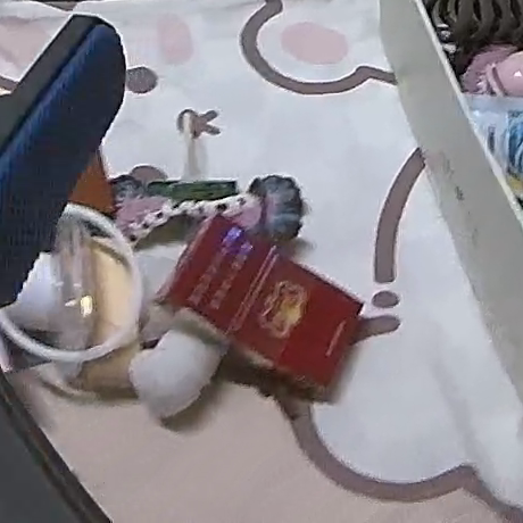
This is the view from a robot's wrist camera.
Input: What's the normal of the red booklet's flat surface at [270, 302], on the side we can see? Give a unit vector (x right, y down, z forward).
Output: (0.42, -0.24, -0.88)
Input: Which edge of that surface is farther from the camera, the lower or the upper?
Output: Upper.
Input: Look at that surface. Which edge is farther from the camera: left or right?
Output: Right.
